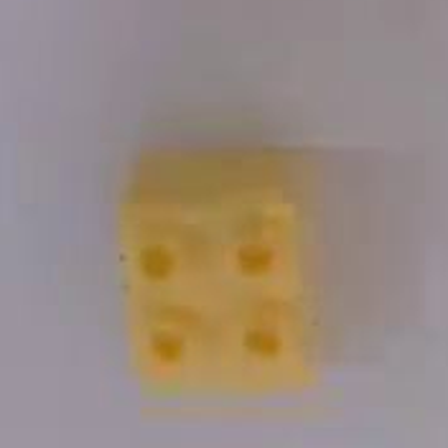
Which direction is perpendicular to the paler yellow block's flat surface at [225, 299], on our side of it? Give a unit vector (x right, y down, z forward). x=-0.10, y=0.45, z=-0.89
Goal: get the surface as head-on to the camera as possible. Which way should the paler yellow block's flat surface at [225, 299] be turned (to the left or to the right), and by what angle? turn it to the right by 6 degrees
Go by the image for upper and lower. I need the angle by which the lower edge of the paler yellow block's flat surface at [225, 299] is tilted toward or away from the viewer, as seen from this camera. away from the viewer by 31 degrees
